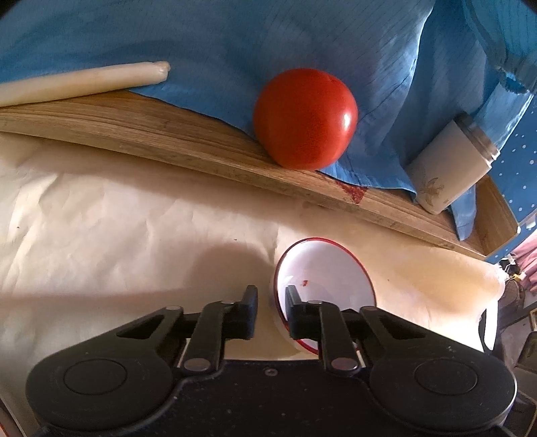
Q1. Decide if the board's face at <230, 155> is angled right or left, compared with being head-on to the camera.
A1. right

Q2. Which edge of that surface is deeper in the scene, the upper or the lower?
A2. the upper edge

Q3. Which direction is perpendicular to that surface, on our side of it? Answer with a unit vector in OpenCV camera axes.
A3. x=0.38, y=-0.48, z=-0.79

